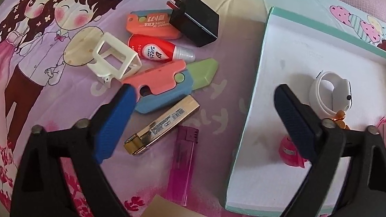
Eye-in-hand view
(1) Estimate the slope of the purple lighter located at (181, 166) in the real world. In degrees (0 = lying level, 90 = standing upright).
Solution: 0 degrees
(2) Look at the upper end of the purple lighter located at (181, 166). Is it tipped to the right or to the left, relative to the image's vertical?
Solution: to the right
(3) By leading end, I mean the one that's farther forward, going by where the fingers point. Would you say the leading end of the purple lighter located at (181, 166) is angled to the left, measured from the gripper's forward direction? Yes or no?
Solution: no
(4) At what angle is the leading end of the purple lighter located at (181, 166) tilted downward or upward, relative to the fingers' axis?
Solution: upward by 37 degrees
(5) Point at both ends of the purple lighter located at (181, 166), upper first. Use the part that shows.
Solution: (189, 126) and (174, 204)
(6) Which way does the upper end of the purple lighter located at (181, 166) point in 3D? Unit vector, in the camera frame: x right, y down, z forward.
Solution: x=0.18, y=-0.95, z=0.24
